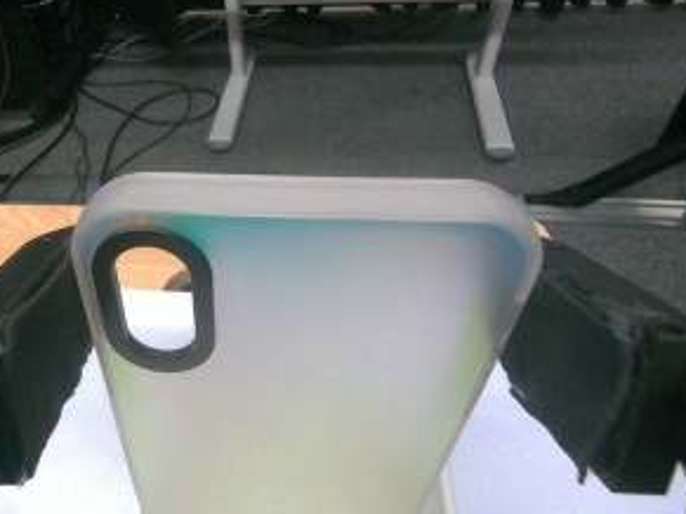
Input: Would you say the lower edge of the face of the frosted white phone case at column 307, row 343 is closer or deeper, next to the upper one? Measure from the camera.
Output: Deeper.
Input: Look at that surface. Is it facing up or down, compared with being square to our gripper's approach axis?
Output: Down.
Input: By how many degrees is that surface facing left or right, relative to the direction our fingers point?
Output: Left by 3 degrees.
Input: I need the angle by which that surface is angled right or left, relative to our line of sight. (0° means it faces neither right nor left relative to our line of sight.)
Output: Right by 4 degrees.
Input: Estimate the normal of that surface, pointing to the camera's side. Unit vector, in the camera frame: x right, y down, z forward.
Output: [0.12, 0.58, -0.80]
